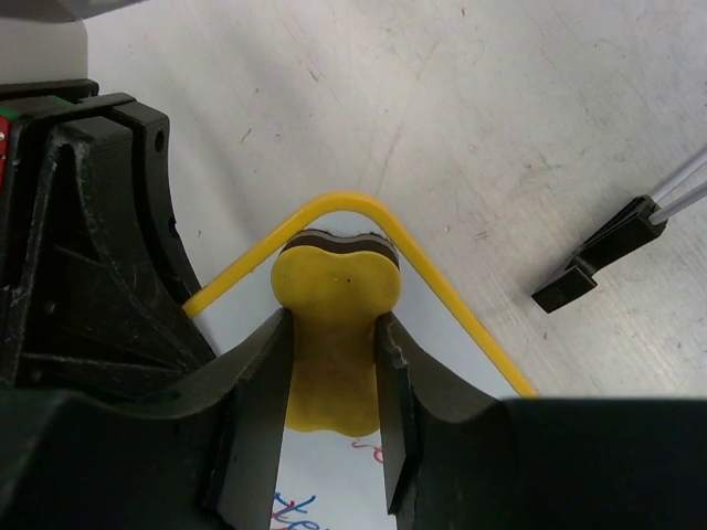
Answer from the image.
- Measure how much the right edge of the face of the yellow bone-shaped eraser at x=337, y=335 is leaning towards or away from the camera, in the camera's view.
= 7 degrees towards
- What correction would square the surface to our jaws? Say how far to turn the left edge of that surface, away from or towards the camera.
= Turn it 4 degrees towards the camera
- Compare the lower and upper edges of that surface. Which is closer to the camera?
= Upper
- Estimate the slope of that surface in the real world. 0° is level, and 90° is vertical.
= 20 degrees
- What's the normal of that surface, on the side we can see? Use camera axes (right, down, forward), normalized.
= [-0.07, 0.33, -0.94]
